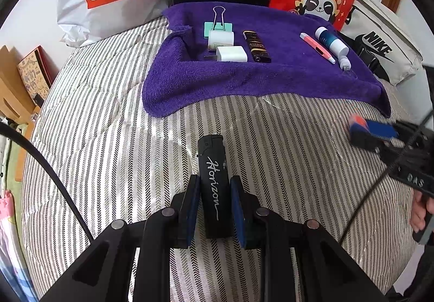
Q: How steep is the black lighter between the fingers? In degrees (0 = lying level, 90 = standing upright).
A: 3°
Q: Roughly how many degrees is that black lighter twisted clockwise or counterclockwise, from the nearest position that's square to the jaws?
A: 7° counterclockwise
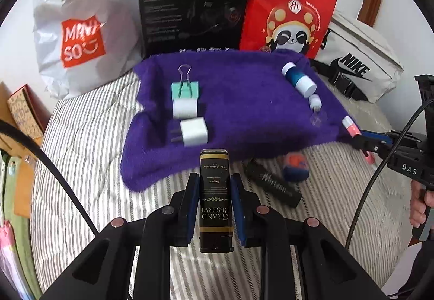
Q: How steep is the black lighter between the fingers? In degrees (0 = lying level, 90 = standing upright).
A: 6°
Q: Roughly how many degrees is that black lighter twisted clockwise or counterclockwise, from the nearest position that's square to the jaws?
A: 0°
